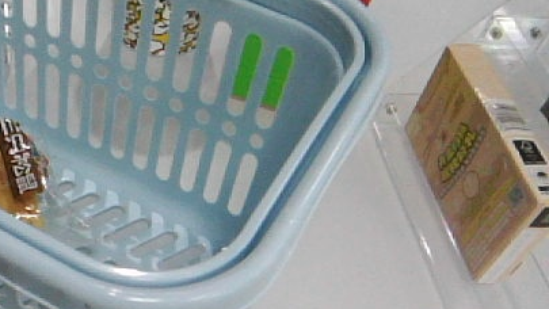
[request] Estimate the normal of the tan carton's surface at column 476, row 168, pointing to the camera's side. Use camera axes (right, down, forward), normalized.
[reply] (-0.95, -0.02, -0.32)
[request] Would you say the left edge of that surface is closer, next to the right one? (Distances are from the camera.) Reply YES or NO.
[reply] NO
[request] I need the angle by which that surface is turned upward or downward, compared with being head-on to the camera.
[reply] up by 3°
